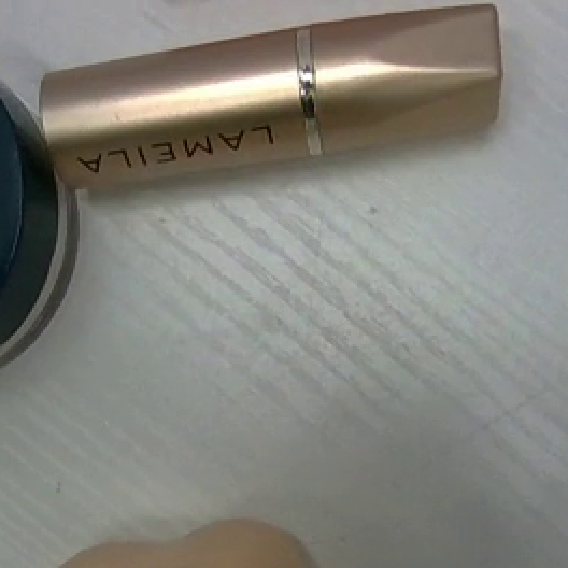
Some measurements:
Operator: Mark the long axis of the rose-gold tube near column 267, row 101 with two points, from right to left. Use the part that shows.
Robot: column 502, row 67 and column 41, row 136
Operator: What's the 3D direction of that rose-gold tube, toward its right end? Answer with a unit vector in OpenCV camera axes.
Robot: x=0.99, y=-0.10, z=-0.12
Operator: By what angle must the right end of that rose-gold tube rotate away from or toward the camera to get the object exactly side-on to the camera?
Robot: turn it 7 degrees away from the camera
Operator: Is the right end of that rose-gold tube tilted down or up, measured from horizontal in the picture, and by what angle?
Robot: 9 degrees up
